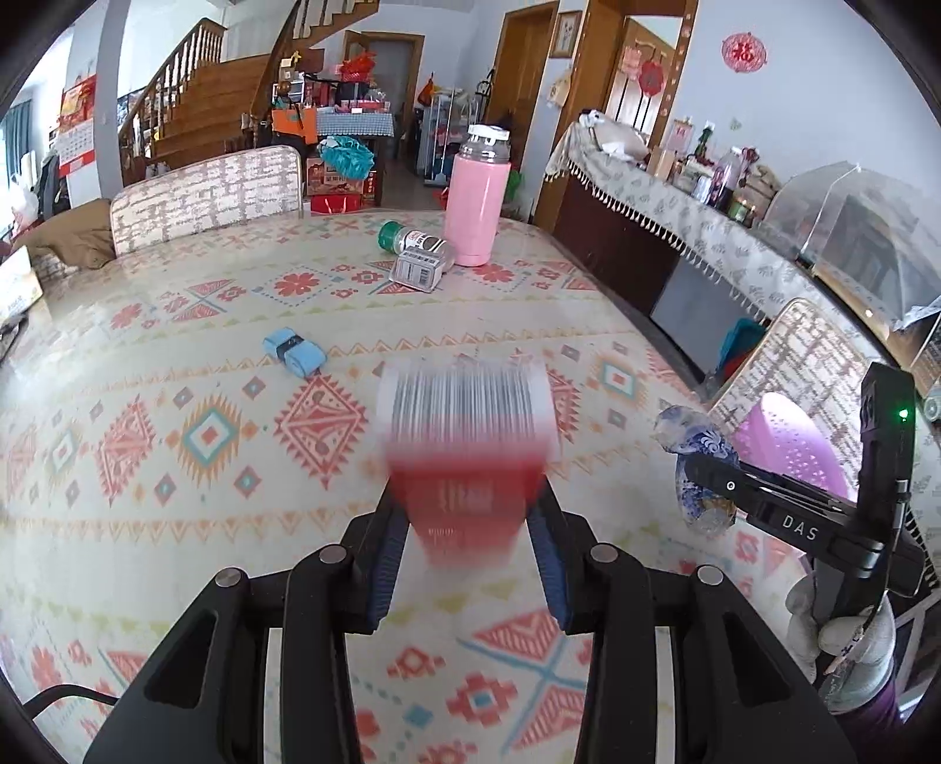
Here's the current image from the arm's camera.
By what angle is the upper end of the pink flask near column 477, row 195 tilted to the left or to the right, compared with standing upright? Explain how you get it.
Ends: upper column 489, row 126; lower column 465, row 266
Axis, lower to upper (right, down, forward): x=0.15, y=-0.73, z=-0.66
Up: x=0.16, y=-0.70, z=-0.70
Result: 1 degree left.
